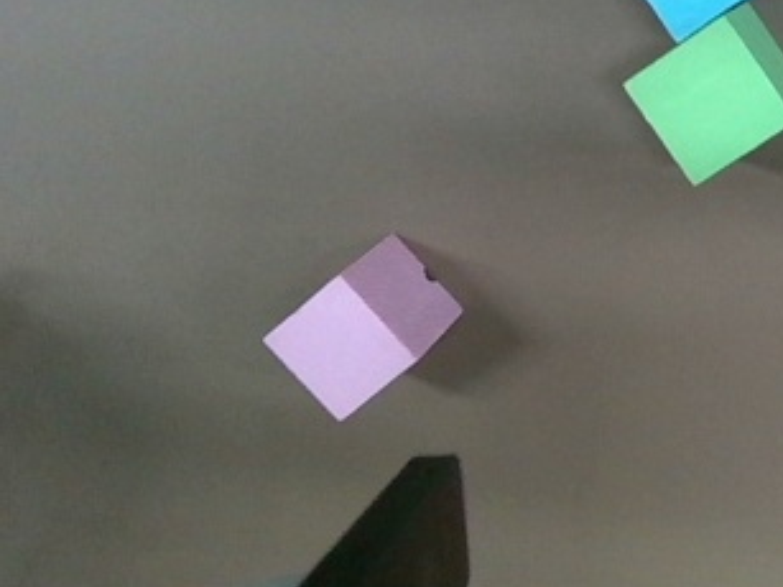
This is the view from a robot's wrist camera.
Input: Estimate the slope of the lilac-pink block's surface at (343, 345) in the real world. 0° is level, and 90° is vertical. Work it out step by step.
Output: Normal (right, down, forward): x=-0.45, y=0.39, z=-0.81
Up: x=-0.45, y=0.40, z=-0.80
Result: 0°.
